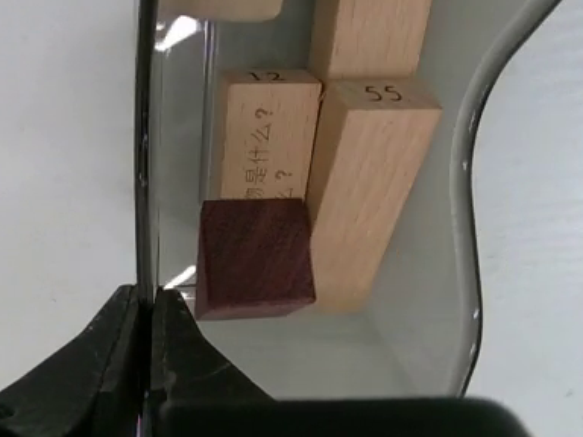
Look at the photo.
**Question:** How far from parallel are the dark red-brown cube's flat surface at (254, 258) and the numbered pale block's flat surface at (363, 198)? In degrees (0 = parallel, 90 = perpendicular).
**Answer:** 57 degrees

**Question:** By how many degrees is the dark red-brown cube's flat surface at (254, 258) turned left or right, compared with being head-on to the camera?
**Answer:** 7 degrees right

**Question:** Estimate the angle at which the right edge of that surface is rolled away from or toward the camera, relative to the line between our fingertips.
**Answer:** 0 degrees

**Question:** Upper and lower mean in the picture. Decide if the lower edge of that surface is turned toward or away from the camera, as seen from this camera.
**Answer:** Toward the camera

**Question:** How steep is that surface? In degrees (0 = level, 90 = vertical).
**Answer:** 54 degrees

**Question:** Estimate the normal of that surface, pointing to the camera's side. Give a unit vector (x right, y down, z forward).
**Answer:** [0.18, -0.37, -0.91]

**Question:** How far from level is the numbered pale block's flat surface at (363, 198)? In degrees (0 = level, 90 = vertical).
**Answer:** 28 degrees

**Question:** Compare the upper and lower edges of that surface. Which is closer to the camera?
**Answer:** The upper edge

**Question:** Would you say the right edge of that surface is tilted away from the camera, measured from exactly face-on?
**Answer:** Yes

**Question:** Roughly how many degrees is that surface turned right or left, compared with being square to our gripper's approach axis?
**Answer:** 3 degrees right

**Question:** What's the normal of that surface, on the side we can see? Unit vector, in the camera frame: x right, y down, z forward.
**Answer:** [0.22, 0.57, -0.80]

